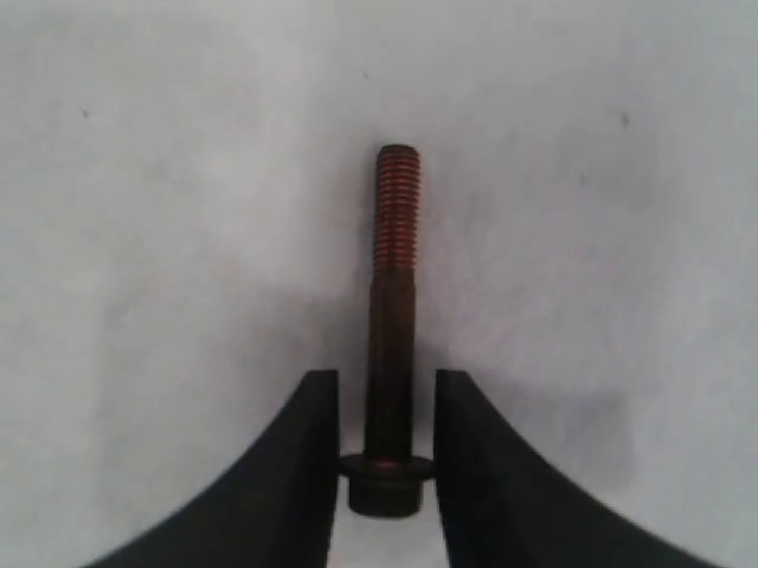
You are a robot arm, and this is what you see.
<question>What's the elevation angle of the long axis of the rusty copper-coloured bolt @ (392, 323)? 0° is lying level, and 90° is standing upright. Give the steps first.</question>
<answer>Ends: upper (398, 144); lower (386, 517)
Axis, lower to upper (right, down, forward): (0.03, -0.99, 0.11)
Up: (0.09, 0.00, -1.00)
Result: 6 degrees</answer>
